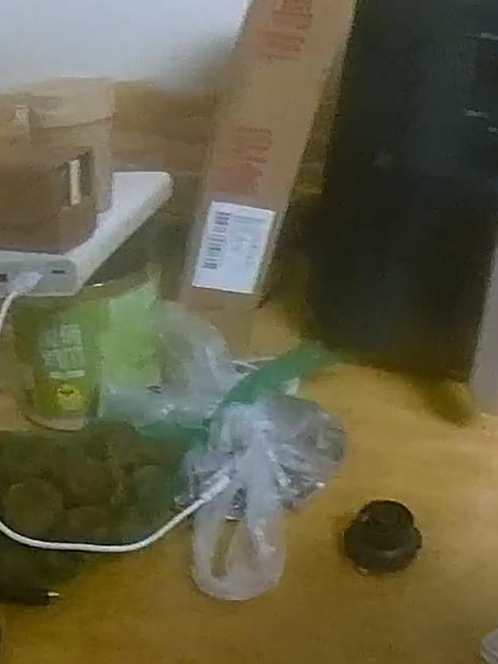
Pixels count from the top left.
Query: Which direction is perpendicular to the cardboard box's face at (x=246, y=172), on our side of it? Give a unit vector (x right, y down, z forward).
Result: [-0.01, 0.40, -0.92]
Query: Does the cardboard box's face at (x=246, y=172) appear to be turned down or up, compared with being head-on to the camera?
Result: down
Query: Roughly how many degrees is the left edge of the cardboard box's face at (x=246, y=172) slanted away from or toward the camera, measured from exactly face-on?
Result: away by 1 degree
